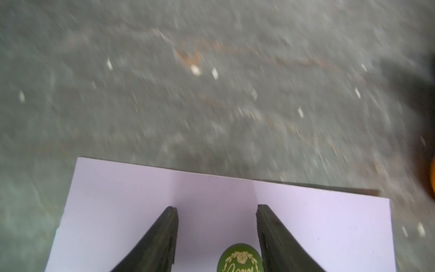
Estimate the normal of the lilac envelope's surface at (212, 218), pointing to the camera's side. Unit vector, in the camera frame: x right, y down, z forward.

(0.14, -0.11, -0.98)

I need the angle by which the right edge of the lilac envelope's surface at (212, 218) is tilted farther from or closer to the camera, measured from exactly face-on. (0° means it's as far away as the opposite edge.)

Farther from the camera by 7 degrees

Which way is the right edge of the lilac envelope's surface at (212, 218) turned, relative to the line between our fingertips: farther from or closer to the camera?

Farther from the camera

